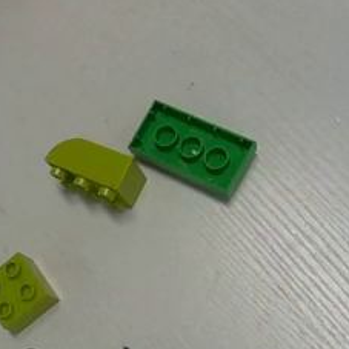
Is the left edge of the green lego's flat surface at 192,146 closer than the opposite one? no
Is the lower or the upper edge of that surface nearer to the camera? lower
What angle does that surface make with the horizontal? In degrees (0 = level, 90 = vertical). 0°
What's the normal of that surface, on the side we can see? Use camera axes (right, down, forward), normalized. (-0.20, -0.36, -0.91)
